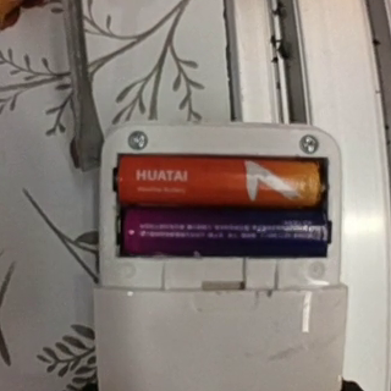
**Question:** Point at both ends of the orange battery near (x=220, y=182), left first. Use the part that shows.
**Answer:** (x=117, y=179) and (x=323, y=185)

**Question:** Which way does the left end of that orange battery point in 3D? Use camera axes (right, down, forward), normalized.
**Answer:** x=-1.00, y=-0.02, z=-0.04

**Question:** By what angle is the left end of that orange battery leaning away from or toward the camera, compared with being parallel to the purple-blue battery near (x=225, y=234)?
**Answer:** 1° toward

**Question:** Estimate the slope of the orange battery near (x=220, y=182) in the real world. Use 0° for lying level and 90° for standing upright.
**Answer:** 1°

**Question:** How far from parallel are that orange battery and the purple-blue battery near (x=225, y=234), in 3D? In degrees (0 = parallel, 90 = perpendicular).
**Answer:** 1°

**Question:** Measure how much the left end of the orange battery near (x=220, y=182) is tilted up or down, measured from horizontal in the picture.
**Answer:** 2° up

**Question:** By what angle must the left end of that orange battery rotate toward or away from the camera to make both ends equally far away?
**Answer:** turn it 6° away from the camera

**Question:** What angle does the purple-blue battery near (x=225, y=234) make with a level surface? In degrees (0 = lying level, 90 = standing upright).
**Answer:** 2°

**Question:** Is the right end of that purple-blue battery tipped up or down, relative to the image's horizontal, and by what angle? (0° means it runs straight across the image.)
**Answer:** 0°

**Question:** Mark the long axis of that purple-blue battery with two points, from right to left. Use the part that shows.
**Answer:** (x=329, y=233) and (x=121, y=233)

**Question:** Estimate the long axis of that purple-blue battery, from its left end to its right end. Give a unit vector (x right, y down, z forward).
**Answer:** x=1.00, y=0.01, z=0.02

